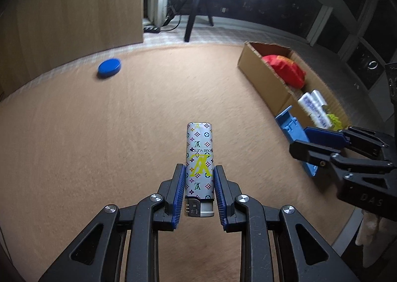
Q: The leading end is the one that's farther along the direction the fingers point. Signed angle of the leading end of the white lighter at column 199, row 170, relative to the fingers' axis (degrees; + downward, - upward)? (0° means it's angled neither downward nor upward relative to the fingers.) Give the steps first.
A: Ends: upper column 199, row 122; lower column 199, row 217
Axis, lower to upper (right, down, forward): x=0.00, y=-0.92, z=0.38
Fingers: x=-0.01, y=-0.35, z=0.94
Result: -47
